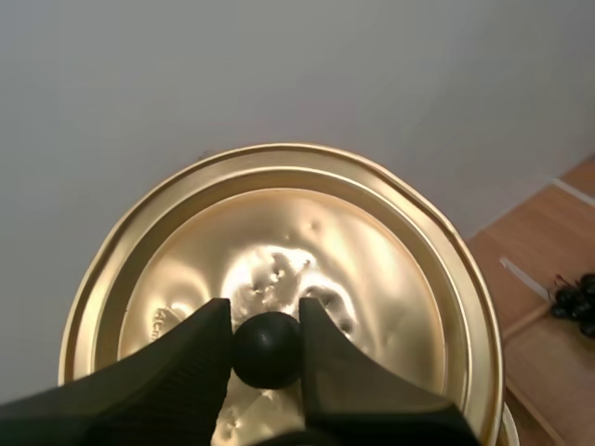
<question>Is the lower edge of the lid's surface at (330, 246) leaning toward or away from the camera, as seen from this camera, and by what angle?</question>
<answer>6 degrees toward</answer>
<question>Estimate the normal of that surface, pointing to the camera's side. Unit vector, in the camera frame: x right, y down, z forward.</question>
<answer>x=-0.07, y=-0.17, z=-0.98</answer>
